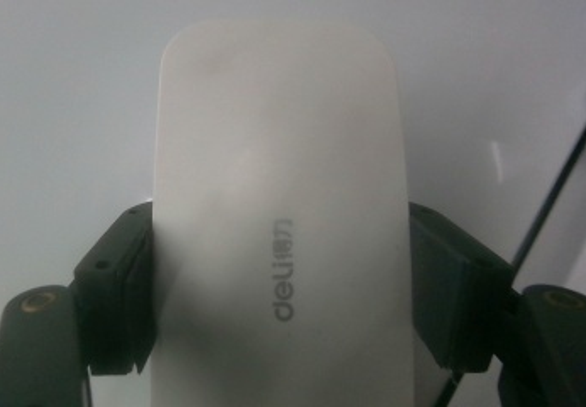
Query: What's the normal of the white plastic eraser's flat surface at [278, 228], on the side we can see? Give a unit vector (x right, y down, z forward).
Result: [0.14, -0.15, -0.98]
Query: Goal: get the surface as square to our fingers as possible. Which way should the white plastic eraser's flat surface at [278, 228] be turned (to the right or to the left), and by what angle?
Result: 0 degrees.
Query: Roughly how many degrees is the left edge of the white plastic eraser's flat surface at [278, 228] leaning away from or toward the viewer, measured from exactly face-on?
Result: Toward the viewer by 6 degrees.
